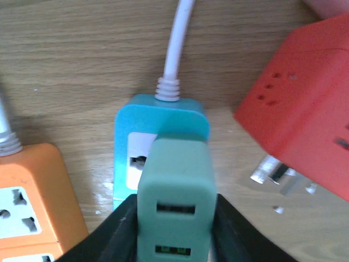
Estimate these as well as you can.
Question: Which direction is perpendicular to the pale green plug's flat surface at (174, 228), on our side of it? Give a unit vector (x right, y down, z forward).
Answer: [-0.07, 0.28, -0.96]

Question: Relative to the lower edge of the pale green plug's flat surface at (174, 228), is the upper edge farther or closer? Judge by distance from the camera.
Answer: Closer.

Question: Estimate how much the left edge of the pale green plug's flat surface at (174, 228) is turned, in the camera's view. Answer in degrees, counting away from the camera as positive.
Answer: 5

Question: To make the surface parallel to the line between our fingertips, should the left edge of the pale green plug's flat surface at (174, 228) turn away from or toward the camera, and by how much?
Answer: Turn it toward the camera by 3 degrees.

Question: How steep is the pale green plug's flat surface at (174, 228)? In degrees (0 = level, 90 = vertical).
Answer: 3 degrees.

